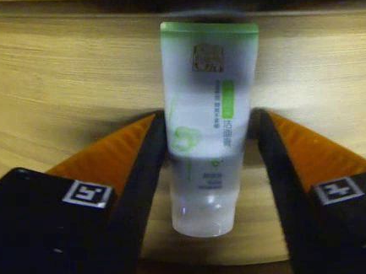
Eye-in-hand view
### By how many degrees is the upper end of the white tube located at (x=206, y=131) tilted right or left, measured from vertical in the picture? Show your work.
Ends: upper (x=213, y=22); lower (x=199, y=236)
Result: Right by 4°.

